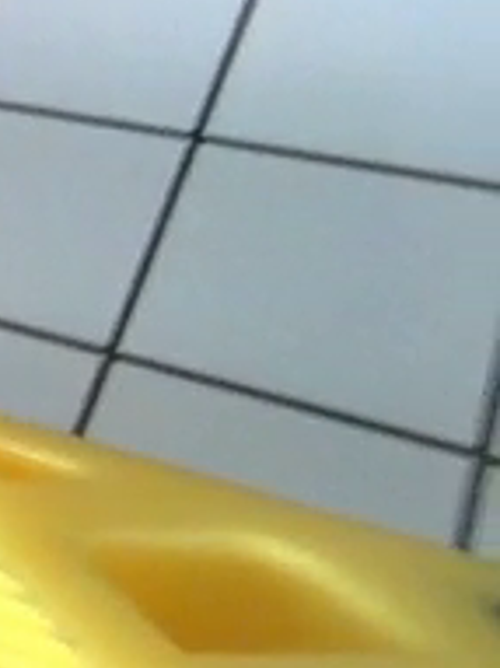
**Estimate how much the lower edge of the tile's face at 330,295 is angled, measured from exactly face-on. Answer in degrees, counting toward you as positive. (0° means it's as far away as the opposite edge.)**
37

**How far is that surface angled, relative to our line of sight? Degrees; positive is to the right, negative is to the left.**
-1

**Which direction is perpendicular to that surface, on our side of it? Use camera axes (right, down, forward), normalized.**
[-0.05, -0.57, -0.82]

